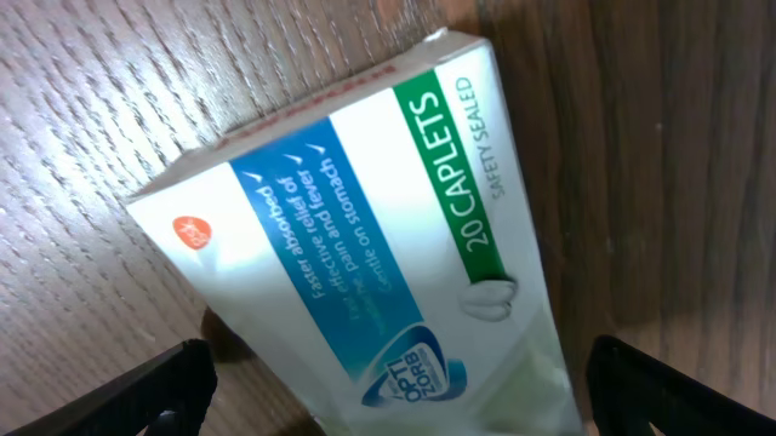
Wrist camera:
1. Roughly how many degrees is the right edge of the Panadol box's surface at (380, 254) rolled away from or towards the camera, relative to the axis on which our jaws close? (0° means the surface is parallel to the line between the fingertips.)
3 degrees away.
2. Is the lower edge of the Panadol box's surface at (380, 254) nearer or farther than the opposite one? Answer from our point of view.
Farther.
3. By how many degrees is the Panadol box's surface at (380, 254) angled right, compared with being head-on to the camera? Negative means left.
1
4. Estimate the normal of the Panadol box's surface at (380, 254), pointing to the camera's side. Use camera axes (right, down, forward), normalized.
[0.03, 0.37, -0.93]
